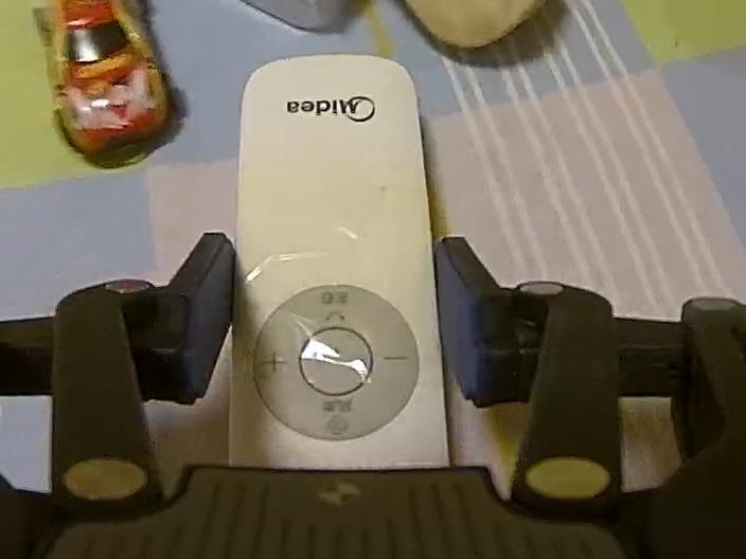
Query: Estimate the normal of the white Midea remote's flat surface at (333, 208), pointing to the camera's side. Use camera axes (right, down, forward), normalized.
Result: (0.02, -0.36, -0.93)
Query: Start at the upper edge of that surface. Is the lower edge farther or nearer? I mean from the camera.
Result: nearer
